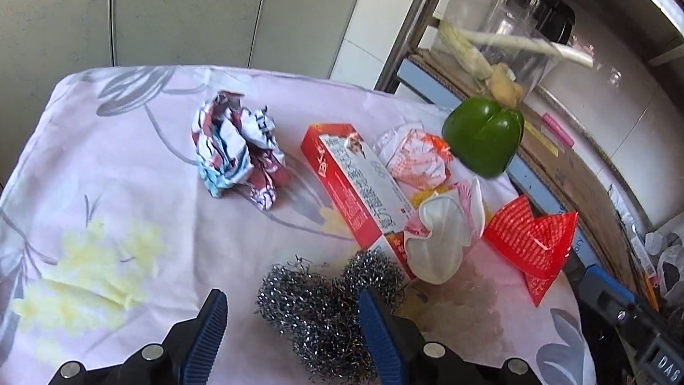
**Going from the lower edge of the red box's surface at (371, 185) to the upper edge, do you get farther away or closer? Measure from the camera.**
farther away

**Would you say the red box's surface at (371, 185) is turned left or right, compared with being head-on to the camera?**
right

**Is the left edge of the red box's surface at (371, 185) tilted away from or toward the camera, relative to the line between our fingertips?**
toward

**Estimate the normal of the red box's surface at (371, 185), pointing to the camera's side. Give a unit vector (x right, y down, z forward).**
(0.36, -0.64, -0.68)

